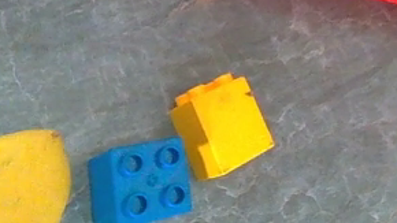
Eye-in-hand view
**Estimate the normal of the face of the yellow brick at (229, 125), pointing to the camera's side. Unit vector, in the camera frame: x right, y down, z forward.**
(0.36, -0.17, -0.92)

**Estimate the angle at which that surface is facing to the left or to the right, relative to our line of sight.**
25° to the right

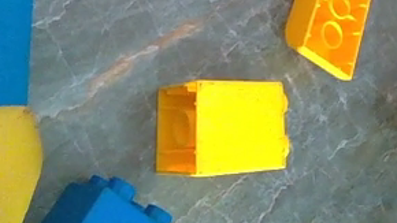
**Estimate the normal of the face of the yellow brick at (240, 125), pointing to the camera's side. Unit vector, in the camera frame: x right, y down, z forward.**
(0.49, -0.02, -0.87)

